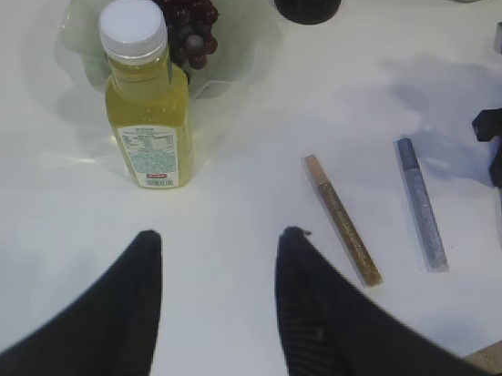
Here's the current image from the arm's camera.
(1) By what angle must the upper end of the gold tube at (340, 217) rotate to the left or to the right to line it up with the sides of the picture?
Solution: turn it 28 degrees right
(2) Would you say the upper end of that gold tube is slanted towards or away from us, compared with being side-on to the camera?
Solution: away
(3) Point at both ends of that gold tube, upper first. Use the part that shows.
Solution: (308, 156) and (375, 285)
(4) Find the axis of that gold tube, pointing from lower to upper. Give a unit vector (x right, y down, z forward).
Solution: (-0.37, -0.86, 0.34)
